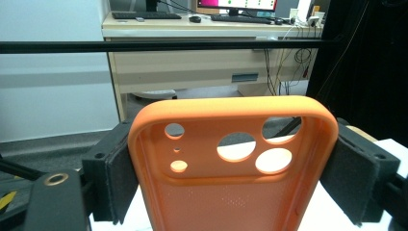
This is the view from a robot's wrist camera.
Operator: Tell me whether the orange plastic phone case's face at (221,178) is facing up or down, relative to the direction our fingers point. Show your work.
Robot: Normal (right, down, forward): (0.02, 0.47, -0.88)
Fingers: (0.01, -0.32, 0.95)
Result: down
